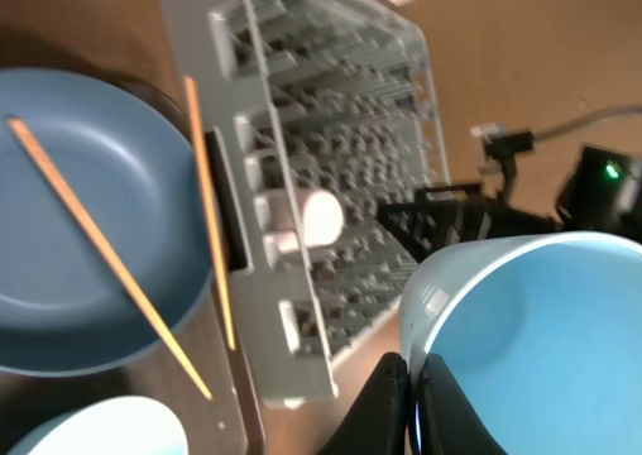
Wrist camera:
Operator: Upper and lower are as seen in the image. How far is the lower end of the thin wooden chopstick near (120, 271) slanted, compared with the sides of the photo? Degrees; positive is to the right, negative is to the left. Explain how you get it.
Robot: Ends: lower (211, 399); upper (12, 118)
Result: 35
